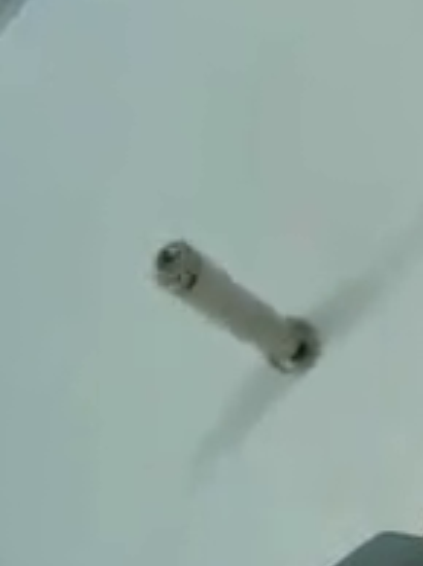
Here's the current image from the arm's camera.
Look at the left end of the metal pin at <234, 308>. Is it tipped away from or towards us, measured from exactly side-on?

Towards

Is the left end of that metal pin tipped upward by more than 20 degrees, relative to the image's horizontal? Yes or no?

Yes

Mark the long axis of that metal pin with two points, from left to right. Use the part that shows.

<158, 250> and <314, 360>

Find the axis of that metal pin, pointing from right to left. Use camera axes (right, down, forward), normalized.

[-0.57, -0.38, -0.73]

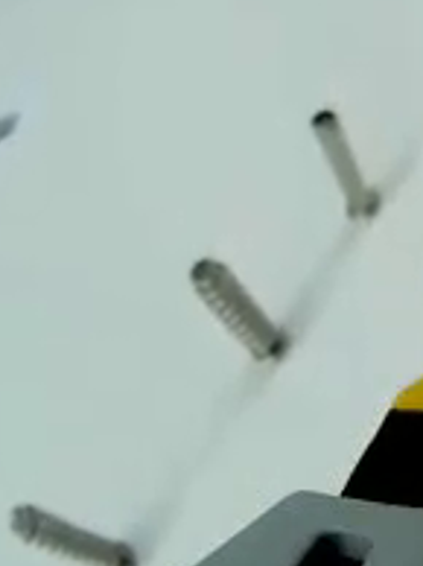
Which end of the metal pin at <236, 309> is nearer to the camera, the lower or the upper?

Upper

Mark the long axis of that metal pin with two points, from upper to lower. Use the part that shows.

<197, 263> and <277, 355>

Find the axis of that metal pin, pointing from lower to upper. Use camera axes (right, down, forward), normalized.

[-0.47, -0.55, -0.68]

